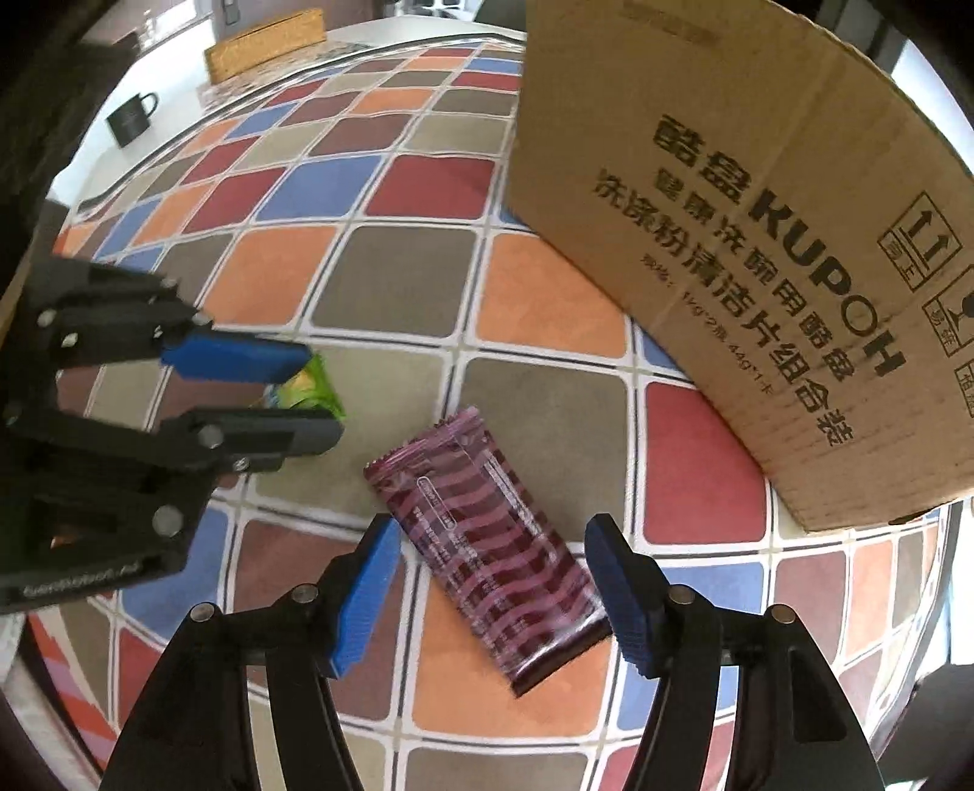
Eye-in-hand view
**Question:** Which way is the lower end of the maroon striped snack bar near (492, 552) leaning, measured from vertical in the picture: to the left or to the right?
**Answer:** right

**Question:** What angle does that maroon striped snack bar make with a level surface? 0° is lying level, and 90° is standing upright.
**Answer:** 1 degree

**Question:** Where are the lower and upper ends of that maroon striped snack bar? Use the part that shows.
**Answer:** (568, 667) and (422, 433)

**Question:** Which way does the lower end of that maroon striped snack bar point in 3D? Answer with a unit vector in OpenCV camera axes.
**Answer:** (0.52, 0.79, -0.34)

